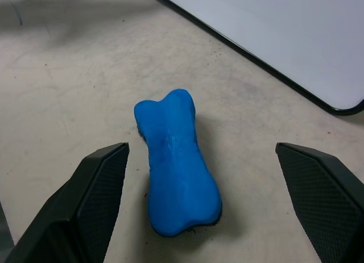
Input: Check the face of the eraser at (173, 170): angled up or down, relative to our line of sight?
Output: Up
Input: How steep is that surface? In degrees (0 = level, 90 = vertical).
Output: 17 degrees
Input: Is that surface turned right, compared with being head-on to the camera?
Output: No
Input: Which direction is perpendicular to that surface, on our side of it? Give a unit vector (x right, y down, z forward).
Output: (-0.26, -0.47, -0.84)
